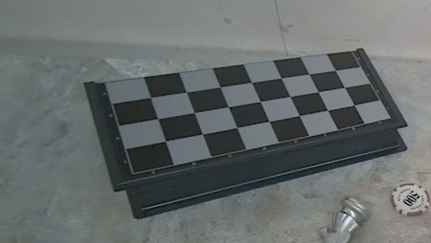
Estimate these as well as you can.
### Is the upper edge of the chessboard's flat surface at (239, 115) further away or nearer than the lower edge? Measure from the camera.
further away

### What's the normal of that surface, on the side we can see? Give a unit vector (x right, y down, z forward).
(-0.21, -0.69, -0.69)

